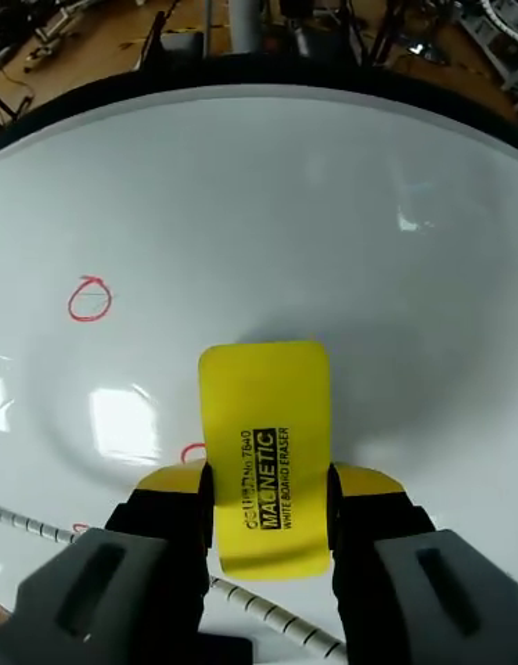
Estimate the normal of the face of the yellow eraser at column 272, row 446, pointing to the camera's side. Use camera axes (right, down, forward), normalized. x=-0.02, y=-0.17, z=-0.98
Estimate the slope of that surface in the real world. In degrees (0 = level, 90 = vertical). 8°.
